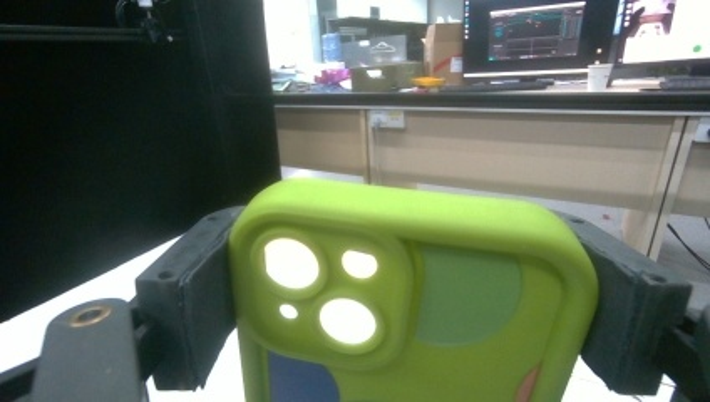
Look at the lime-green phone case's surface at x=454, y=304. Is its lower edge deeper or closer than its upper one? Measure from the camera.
deeper

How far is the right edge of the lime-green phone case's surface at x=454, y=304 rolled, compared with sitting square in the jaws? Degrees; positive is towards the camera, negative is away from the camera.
8

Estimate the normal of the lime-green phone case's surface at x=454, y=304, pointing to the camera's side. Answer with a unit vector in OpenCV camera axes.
x=-0.13, y=0.29, z=-0.95

